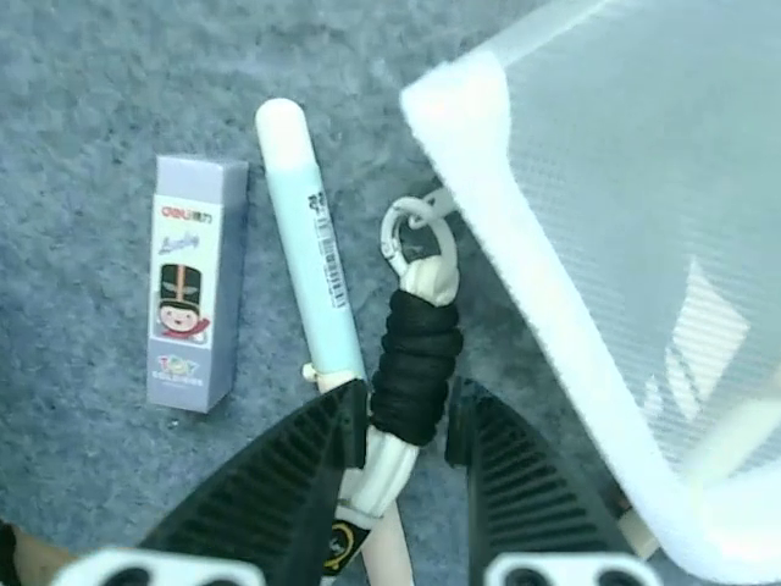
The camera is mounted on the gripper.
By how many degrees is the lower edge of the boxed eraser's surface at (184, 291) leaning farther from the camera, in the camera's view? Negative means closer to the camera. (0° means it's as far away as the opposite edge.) 16
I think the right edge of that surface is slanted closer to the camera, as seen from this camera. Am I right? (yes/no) Yes.
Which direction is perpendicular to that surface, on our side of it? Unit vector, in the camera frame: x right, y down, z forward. (-0.12, 0.24, -0.96)
